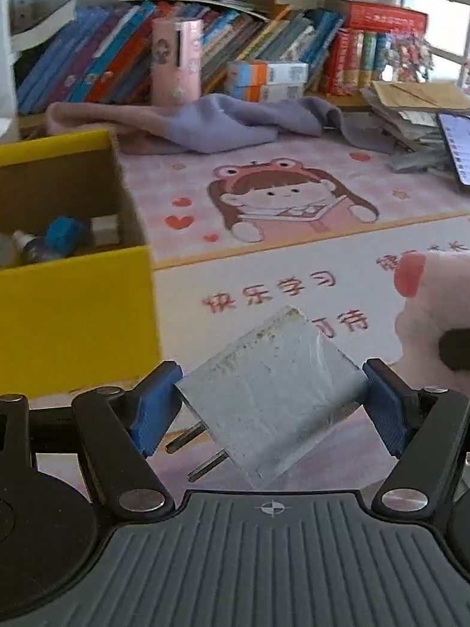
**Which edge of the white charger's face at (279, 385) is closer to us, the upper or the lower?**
lower

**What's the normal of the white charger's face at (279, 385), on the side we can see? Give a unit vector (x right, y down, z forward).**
(0.01, -0.50, -0.87)

